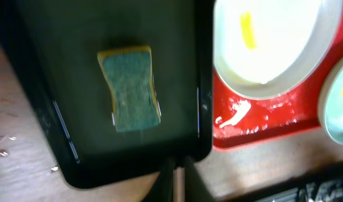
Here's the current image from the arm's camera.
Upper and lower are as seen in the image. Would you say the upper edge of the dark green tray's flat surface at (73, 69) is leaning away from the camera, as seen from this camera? No.
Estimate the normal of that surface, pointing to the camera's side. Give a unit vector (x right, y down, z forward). (0.22, 0.39, -0.90)
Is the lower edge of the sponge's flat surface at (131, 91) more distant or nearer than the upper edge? More distant.
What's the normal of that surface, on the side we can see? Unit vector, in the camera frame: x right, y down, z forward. (0.22, 0.40, -0.89)
